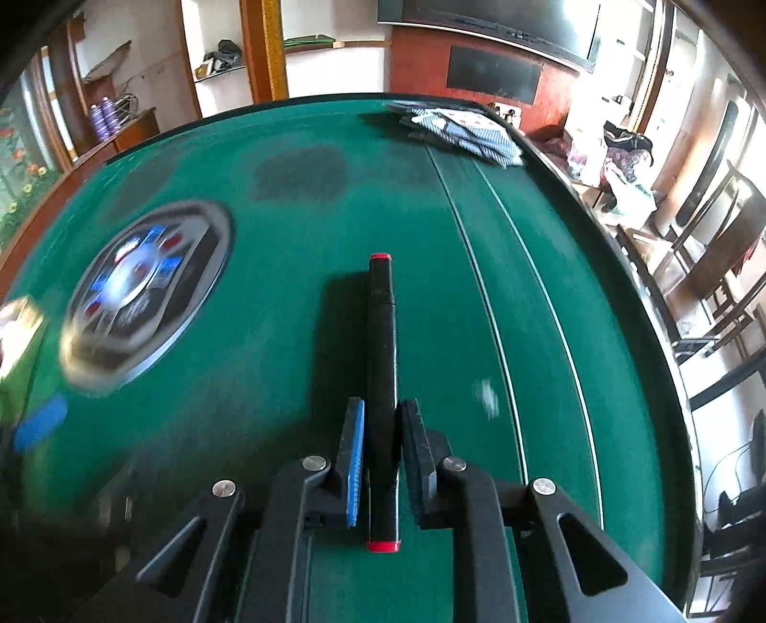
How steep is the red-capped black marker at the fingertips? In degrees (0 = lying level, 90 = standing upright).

4°

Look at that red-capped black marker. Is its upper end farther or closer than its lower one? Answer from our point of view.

Farther

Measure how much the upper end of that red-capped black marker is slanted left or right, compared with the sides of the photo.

1° left

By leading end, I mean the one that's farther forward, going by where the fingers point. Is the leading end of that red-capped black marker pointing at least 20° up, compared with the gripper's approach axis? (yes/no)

Yes

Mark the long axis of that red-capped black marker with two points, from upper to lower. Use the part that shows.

(378, 253) and (385, 552)

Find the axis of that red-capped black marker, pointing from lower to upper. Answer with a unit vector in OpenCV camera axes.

(-0.03, -0.78, 0.63)

